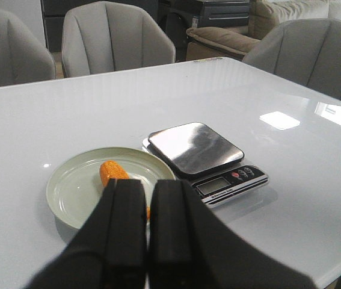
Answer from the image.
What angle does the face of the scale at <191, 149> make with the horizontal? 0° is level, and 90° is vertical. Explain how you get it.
Normal (right, down, forward): x=0.10, y=-0.83, z=-0.55
Up: x=0.08, y=-0.84, z=-0.54
Result: 1 deg

